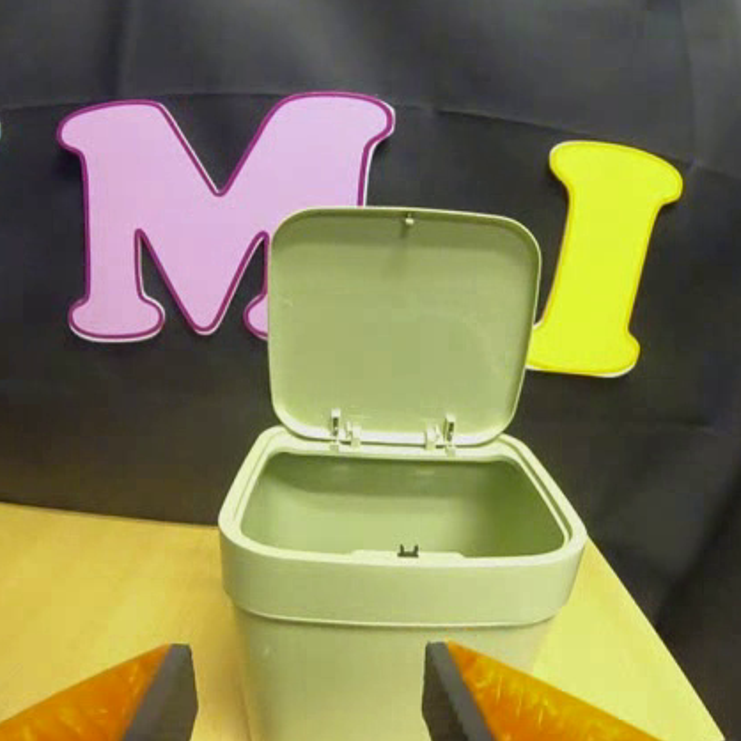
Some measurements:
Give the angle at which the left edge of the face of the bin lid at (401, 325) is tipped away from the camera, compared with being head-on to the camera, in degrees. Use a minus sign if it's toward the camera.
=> -3
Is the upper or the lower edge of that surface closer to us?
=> the upper edge
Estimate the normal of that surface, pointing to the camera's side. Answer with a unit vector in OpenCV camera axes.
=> x=0.00, y=0.38, z=-0.92
